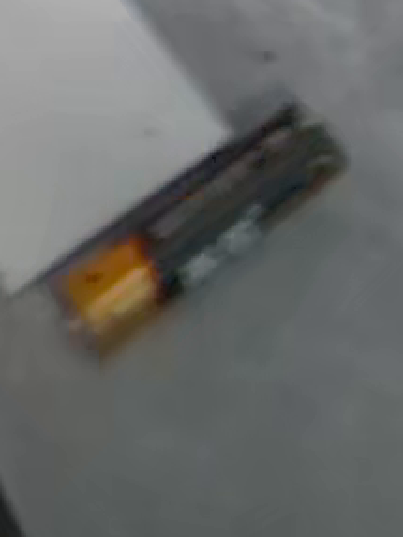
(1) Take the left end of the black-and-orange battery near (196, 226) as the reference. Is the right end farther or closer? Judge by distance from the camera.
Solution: farther
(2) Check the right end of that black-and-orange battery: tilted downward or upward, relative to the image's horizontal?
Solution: up
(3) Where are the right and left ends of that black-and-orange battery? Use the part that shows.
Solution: (323, 125) and (69, 326)
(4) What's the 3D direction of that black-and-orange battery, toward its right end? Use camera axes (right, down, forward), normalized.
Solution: [0.77, -0.59, 0.23]
